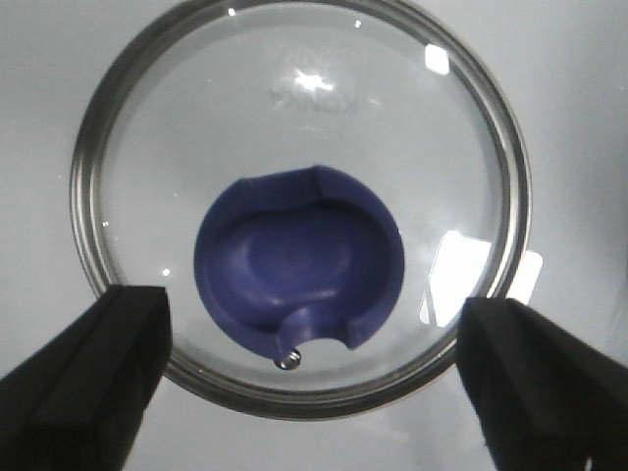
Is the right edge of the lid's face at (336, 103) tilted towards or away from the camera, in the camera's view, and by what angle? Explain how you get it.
Normal (right, down, forward): (-0.01, 0.29, -0.96)
Result: 2 degrees away
